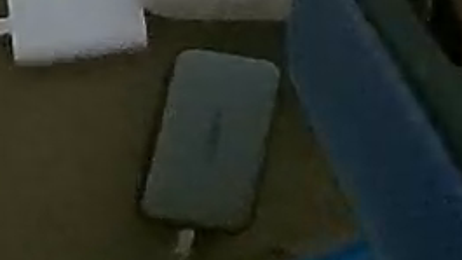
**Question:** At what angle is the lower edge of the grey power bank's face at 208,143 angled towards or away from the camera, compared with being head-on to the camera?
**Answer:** Towards the camera by 2 degrees.

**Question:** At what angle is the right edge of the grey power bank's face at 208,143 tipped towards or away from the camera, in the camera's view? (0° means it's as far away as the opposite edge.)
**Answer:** Away from the camera by 6 degrees.

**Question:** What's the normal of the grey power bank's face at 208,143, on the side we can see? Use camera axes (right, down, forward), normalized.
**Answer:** [0.13, -0.06, -0.99]

